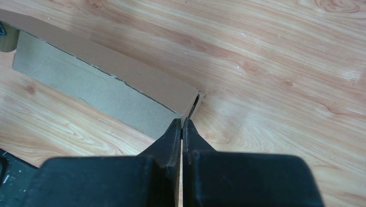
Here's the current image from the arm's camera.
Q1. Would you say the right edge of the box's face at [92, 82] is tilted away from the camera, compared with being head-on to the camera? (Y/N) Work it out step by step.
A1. Normal (right, down, forward): x=-0.18, y=0.20, z=-0.96
Result: N

